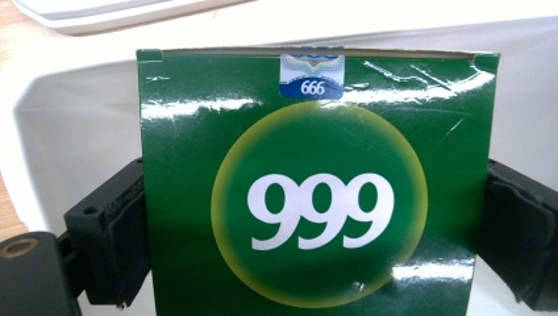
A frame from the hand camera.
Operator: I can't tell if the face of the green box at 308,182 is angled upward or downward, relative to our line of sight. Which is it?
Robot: Downward.
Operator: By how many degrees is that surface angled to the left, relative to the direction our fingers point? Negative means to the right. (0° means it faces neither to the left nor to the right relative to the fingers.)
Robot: -3
